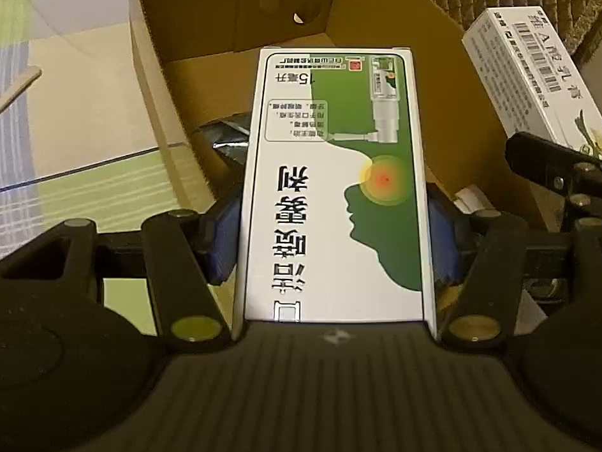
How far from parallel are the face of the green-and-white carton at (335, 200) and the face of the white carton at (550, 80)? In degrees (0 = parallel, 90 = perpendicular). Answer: 15°
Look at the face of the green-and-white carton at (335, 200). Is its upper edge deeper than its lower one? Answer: yes
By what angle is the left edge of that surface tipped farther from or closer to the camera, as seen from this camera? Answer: 0°
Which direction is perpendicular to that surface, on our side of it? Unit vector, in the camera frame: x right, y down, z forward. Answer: [-0.06, -0.34, -0.94]
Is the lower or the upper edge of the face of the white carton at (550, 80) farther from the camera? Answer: the upper edge
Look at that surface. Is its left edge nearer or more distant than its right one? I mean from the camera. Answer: nearer
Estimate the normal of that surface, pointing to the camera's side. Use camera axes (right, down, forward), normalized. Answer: [0.18, -0.24, -0.95]
